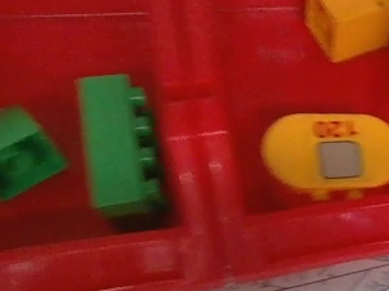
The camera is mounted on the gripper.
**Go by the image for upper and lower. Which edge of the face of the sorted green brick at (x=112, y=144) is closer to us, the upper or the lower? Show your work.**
Normal (right, down, forward): x=-0.16, y=-0.52, z=-0.84
Result: lower

